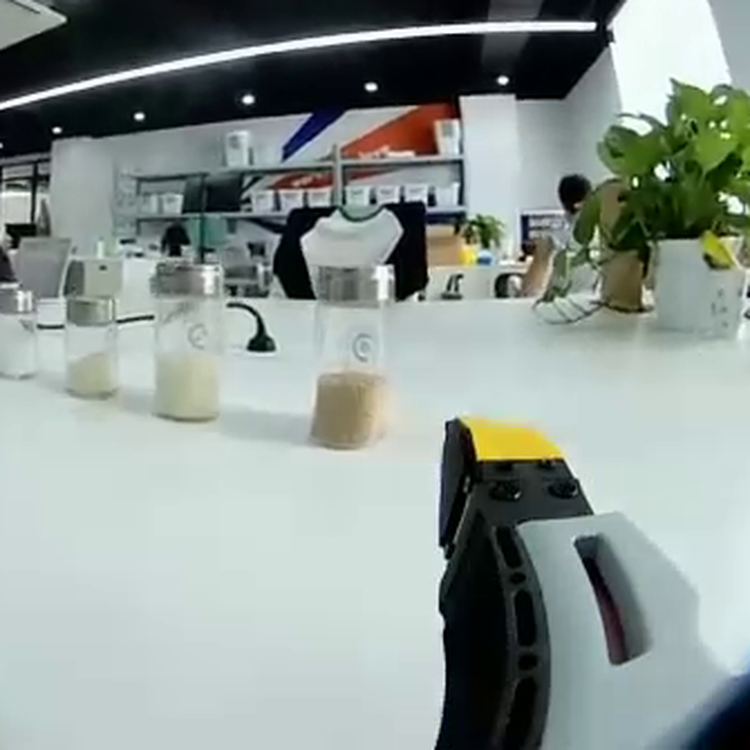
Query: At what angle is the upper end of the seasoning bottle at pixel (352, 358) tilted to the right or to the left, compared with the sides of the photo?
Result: Right by 1°
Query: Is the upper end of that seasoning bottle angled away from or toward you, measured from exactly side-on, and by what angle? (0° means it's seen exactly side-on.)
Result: Toward by 14°
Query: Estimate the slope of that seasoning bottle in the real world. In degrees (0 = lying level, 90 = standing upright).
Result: 87°
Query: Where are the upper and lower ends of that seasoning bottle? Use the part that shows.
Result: (352, 267) and (349, 449)
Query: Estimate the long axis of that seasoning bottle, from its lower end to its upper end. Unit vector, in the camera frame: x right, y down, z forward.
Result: (0.00, -0.97, -0.26)
